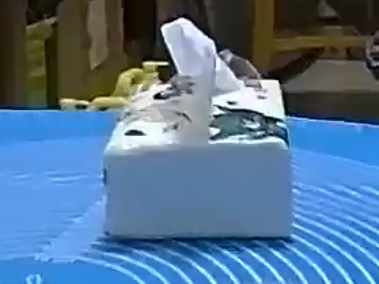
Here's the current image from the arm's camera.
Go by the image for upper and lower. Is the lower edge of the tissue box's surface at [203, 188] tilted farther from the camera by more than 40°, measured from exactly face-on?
no
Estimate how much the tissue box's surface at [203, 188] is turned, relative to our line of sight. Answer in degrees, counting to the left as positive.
2
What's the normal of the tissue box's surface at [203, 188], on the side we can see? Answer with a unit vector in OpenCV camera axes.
x=-0.05, y=0.23, z=-0.97
